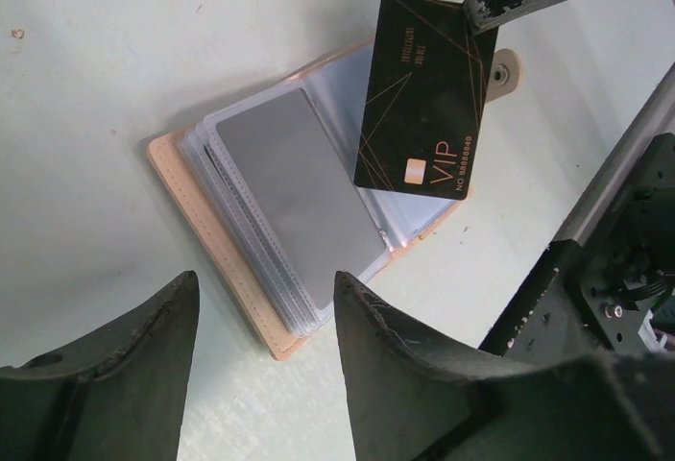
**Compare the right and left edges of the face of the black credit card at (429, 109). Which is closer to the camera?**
left

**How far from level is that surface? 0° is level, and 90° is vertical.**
31°

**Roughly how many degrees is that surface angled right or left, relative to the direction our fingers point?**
4° left

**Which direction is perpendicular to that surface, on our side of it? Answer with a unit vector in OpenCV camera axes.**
[0.11, 0.12, -0.99]

